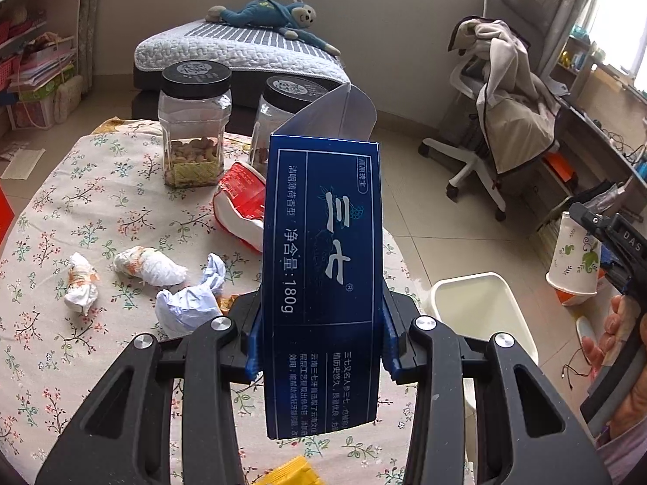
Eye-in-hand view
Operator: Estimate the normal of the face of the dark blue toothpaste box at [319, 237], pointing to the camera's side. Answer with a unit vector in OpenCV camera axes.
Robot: x=0.18, y=-0.05, z=-0.98
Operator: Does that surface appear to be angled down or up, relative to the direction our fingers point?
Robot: Up.
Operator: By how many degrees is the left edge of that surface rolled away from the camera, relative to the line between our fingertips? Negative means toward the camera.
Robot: -9
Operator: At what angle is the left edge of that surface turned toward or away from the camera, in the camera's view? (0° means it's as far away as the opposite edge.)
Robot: 9 degrees toward.
